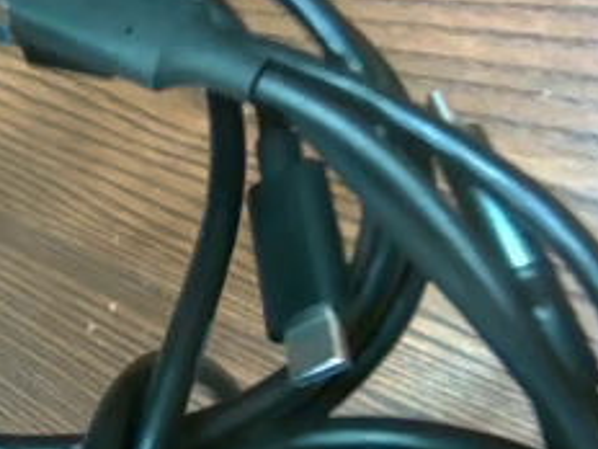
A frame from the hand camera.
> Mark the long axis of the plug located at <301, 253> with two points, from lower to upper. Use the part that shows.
<322, 382> and <281, 124>
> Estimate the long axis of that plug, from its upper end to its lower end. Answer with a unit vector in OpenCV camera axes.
[0.15, 0.89, -0.43]
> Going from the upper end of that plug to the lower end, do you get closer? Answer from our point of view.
Yes
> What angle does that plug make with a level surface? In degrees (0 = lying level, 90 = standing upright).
8°
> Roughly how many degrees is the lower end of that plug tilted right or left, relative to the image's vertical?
Right by 9°
